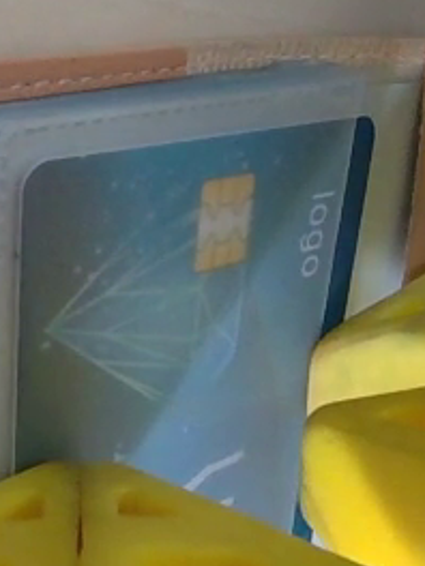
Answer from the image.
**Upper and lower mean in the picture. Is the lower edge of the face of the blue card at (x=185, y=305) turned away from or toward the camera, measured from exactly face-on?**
Away.

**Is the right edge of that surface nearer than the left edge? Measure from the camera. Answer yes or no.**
No.

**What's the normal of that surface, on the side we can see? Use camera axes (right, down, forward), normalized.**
x=0.69, y=0.30, z=-0.66

